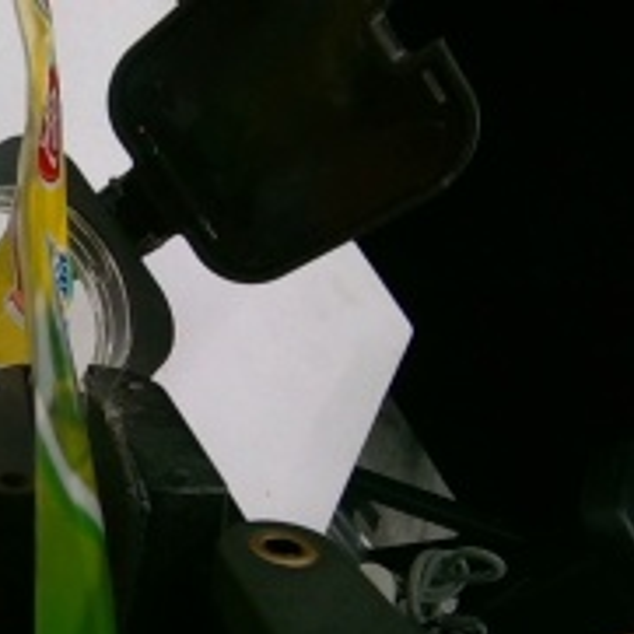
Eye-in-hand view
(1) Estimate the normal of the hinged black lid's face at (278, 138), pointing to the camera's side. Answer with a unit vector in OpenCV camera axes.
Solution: (-0.18, 0.35, -0.92)
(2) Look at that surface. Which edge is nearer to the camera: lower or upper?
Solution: the upper edge
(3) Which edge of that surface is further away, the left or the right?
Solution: the left edge
